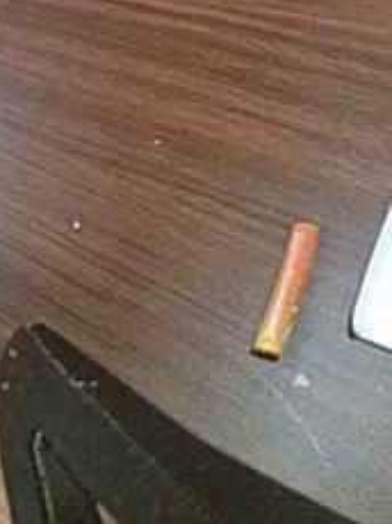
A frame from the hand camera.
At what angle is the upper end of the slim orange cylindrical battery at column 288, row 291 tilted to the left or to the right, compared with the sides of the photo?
18° right
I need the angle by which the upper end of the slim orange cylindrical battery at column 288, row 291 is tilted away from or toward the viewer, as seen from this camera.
14° away
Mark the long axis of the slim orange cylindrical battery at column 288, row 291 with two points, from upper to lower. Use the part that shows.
column 308, row 223 and column 265, row 358
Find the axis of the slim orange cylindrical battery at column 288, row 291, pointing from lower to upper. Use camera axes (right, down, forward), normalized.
[0.31, -0.92, 0.25]
